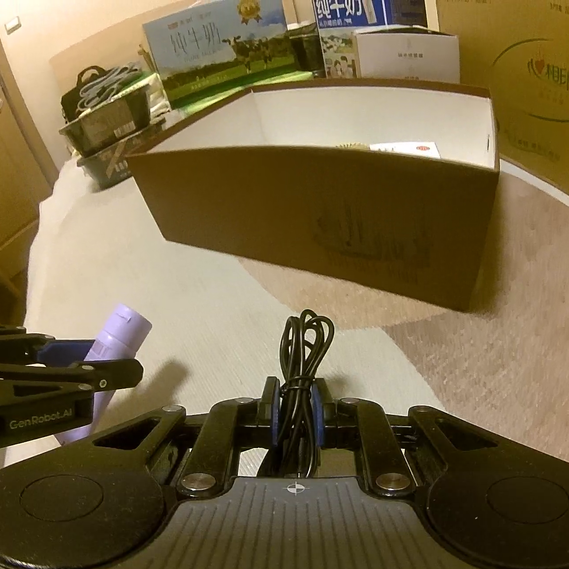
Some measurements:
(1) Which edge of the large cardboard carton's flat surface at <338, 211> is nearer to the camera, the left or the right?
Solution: right
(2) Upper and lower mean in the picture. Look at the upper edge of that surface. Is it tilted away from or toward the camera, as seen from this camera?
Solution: toward
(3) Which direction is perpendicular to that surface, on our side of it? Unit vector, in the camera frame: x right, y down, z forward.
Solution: x=-0.48, y=0.70, z=-0.53
